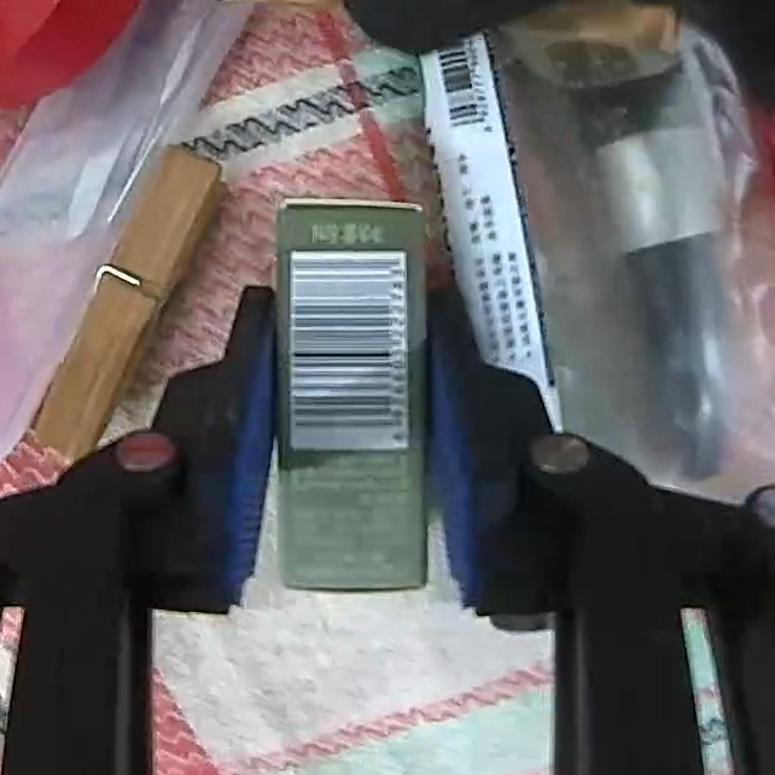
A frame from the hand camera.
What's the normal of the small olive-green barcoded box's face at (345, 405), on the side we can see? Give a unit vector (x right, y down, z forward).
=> x=0.01, y=-0.02, z=-1.00
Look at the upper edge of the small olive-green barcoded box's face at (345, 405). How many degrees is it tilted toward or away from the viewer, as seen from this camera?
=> 0 degrees
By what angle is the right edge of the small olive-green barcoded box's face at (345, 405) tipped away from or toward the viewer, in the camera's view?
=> 3 degrees toward the viewer
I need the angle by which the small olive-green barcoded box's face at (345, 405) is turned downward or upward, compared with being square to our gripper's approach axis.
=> 36 degrees upward
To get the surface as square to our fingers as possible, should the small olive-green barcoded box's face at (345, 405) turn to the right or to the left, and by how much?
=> Turn it 4 degrees to the right
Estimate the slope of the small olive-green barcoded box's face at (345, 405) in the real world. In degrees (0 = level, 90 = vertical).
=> 6 degrees
